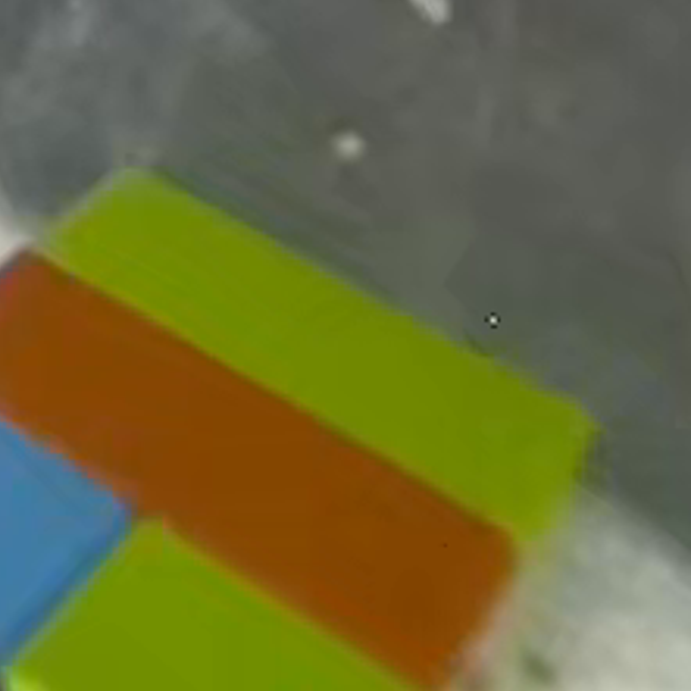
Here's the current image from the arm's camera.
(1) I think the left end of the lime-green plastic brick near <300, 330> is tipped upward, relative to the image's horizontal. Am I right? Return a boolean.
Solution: true
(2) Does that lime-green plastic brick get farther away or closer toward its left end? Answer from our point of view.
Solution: farther away
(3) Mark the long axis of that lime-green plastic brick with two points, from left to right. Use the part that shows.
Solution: <58, 188> and <575, 491>
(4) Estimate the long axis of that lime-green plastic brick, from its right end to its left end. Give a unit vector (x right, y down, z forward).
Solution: [-0.89, -0.42, 0.17]
